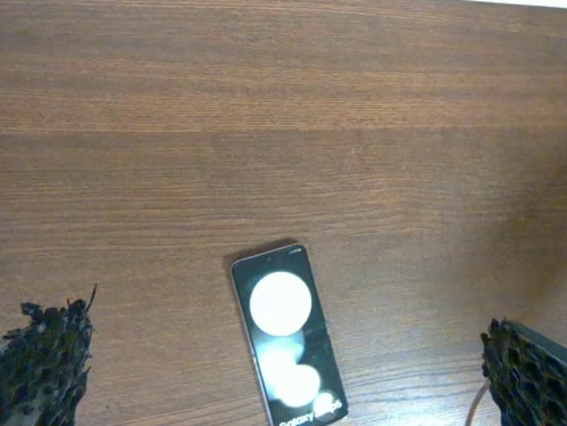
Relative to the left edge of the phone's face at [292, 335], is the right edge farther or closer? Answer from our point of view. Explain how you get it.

Normal (right, down, forward): (0.21, -0.06, -0.98)
Result: Farther

